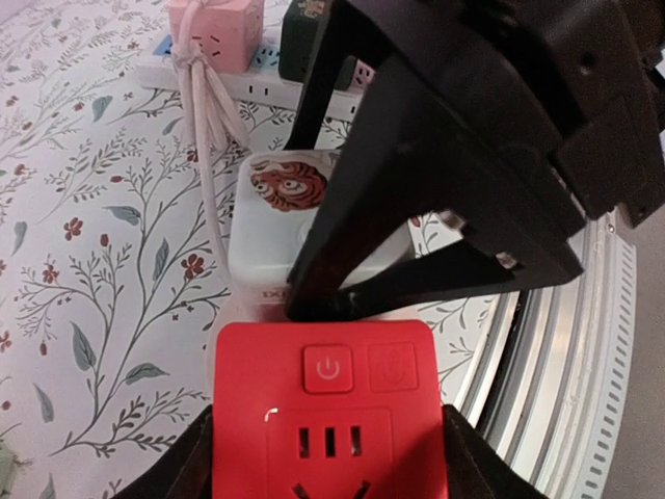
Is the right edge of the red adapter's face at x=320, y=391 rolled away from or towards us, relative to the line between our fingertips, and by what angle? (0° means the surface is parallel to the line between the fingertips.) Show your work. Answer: Normal (right, down, forward): x=0.08, y=-0.44, z=-0.89
Line between the fingertips: x=1.00, y=0.00, z=0.01
Result: Away by 4°.
